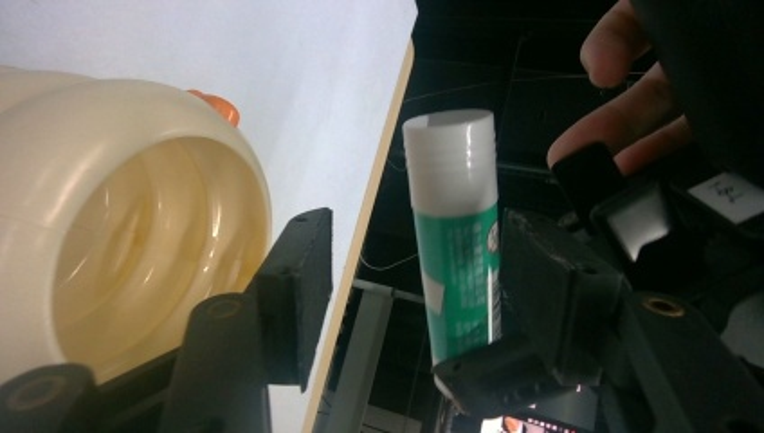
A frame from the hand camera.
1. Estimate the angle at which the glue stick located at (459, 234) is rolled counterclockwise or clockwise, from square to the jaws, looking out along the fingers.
8 deg counterclockwise
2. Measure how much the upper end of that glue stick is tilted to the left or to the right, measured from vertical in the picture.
5 deg to the left
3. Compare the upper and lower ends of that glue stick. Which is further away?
the lower end
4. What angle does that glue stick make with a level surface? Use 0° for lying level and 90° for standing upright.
12 deg
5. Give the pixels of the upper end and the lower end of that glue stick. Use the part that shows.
(448, 111) and (469, 363)
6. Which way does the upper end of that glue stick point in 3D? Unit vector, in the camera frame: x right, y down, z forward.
x=-0.13, y=-0.95, z=-0.28
